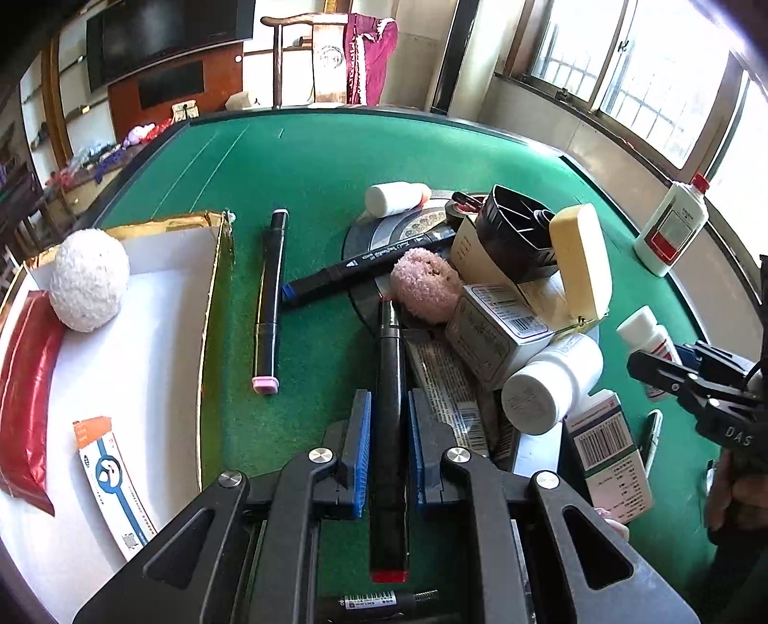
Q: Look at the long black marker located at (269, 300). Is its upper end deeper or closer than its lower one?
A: Deeper
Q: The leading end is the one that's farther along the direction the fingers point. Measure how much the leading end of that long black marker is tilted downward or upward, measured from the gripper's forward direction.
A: Upward by 43°
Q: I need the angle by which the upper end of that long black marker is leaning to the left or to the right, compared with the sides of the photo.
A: To the right by 4°
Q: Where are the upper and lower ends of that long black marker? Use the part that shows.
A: (280, 208) and (266, 394)
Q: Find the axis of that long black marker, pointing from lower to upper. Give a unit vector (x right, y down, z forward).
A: [-0.17, -0.81, 0.56]
